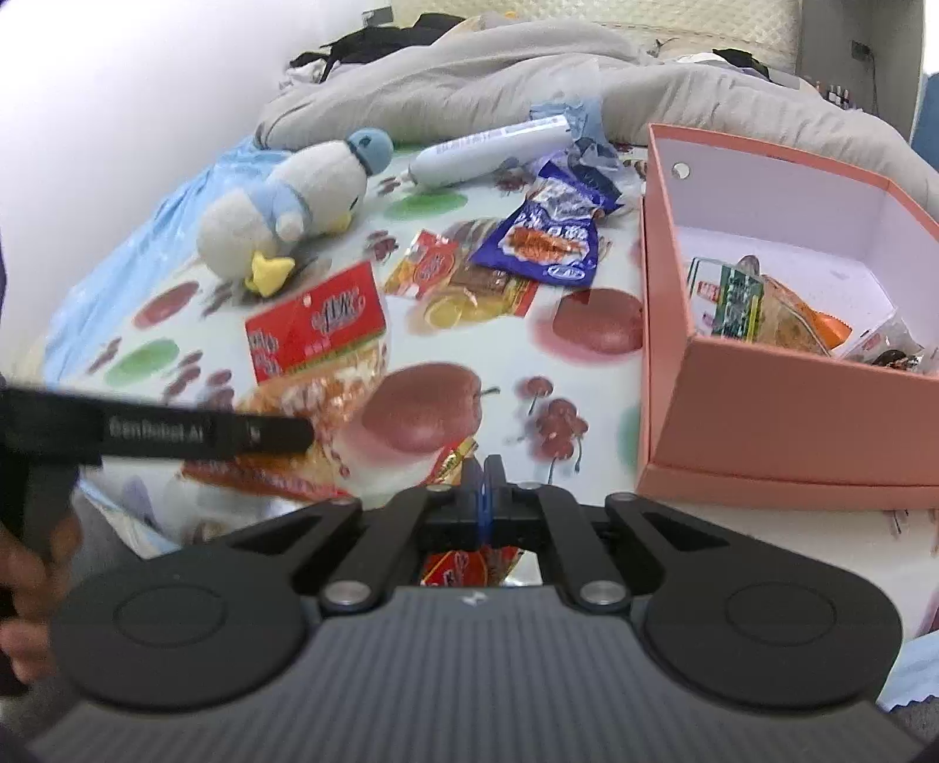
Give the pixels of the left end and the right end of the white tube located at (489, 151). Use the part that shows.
(409, 177) and (570, 130)
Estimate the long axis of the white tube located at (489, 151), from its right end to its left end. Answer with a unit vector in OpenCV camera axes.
(-0.95, 0.24, 0.21)
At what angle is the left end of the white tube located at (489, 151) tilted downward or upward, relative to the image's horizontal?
16° downward
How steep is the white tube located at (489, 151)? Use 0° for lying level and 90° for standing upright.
12°
